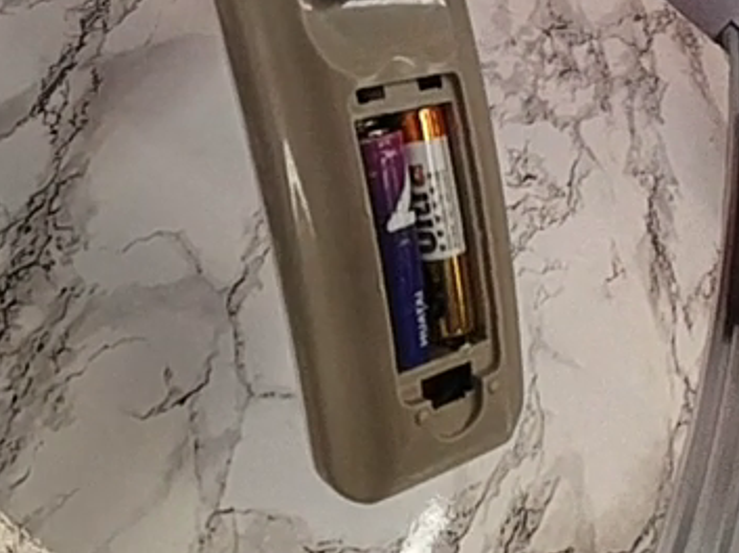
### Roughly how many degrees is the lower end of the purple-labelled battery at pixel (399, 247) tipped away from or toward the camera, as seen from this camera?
away by 13 degrees

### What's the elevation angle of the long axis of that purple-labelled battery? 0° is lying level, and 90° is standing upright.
35 degrees

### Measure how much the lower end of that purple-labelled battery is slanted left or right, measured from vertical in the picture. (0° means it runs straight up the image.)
right by 8 degrees

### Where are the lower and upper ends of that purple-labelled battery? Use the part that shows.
(413, 368) and (379, 126)

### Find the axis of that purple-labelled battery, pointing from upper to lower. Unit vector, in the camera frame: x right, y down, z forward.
x=0.14, y=0.96, z=0.26

